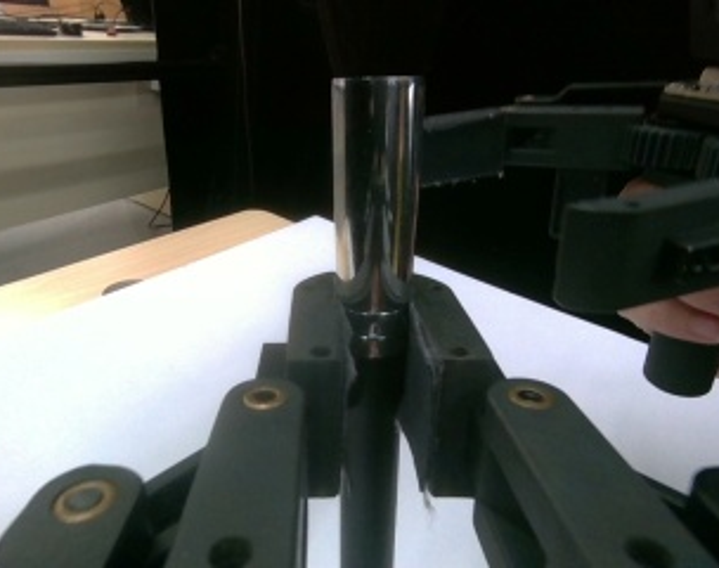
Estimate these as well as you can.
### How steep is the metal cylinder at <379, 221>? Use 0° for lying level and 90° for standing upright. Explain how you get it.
Ends: lower <375, 356>; upper <382, 77>
Axis, upper to lower (right, down, forward): (-0.01, 0.95, 0.31)
Up: (0.14, -0.86, -0.49)
Result: 76 degrees

